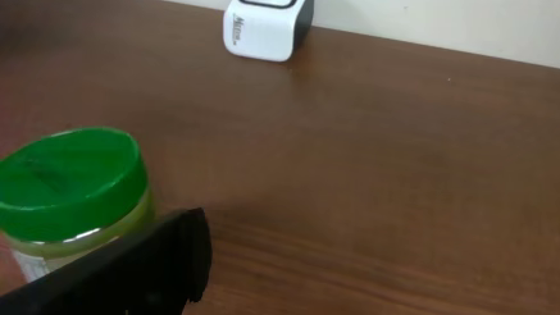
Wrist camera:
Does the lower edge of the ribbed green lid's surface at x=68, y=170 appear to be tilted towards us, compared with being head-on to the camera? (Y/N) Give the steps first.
Normal (right, down, forward): (-0.05, -0.77, -0.64)
Result: Y
